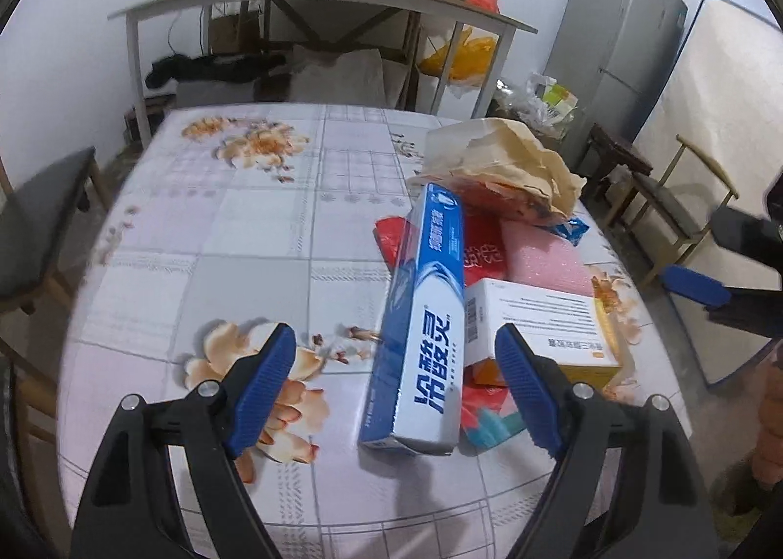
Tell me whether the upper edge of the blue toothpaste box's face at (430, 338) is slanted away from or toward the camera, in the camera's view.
away
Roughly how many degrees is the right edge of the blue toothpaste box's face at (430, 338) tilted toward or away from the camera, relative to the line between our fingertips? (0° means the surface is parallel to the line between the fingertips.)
17 deg away
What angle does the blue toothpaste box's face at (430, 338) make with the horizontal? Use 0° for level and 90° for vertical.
8 deg
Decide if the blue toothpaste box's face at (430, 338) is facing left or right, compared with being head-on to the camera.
right
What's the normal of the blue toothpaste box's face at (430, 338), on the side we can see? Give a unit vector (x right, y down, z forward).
(0.31, -0.56, -0.77)
